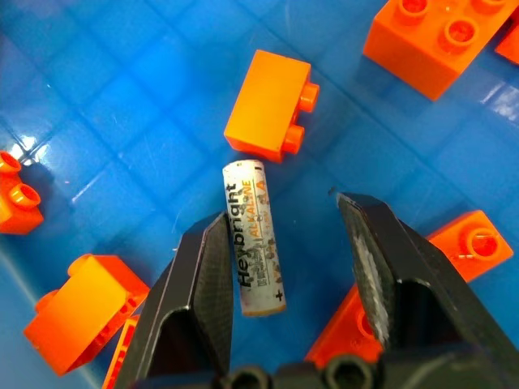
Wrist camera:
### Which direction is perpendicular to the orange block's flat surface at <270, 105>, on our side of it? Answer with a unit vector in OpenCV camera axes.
(-0.13, -0.20, -0.97)

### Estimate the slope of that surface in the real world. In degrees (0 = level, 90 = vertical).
5°

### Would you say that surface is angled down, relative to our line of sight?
No

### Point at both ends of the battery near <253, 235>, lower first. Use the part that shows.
<267, 314> and <240, 160>

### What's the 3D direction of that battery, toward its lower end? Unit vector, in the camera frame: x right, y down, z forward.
(0.17, 0.95, -0.27)

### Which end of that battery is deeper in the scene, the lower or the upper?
The upper end

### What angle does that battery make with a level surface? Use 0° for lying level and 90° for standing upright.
5°

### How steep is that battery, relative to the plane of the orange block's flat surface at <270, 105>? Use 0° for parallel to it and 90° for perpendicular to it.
3°

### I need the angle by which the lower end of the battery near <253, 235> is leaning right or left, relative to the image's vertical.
Right by 10°

